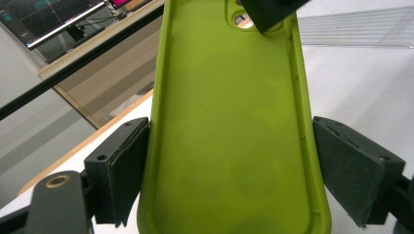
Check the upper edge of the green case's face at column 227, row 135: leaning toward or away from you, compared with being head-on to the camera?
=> away
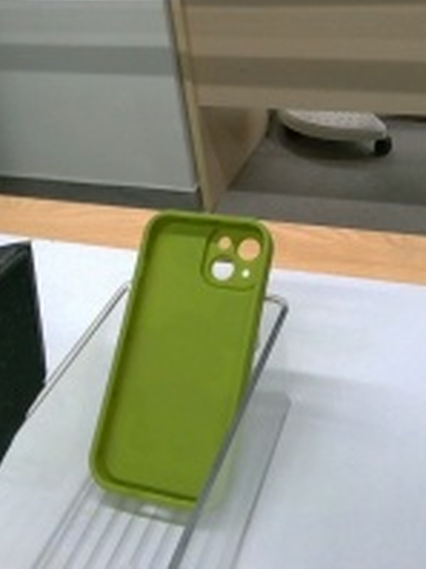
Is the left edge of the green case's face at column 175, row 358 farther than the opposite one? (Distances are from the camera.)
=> yes
